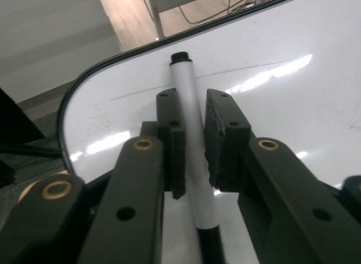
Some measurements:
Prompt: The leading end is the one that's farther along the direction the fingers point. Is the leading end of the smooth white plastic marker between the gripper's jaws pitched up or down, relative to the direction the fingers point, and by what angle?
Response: up by 73°

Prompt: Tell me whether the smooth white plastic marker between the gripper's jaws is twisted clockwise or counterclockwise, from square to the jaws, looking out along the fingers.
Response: counterclockwise

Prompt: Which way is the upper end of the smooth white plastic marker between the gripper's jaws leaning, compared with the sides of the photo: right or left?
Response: left

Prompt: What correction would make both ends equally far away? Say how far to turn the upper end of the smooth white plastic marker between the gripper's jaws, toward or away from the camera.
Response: turn it away from the camera by 4°

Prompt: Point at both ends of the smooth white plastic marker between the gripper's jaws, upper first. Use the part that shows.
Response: (182, 52) and (207, 229)

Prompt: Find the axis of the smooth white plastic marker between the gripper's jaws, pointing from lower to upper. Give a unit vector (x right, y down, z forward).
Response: [-0.14, -0.99, -0.02]

